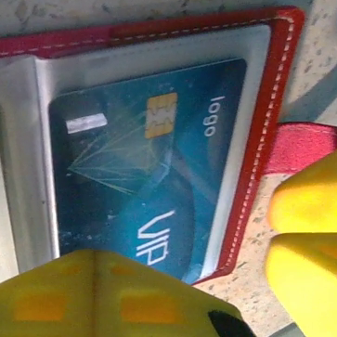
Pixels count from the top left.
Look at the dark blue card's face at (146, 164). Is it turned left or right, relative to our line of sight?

right

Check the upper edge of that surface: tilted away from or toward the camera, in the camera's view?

toward

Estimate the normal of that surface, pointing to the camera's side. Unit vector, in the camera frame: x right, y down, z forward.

(0.59, 0.50, -0.64)

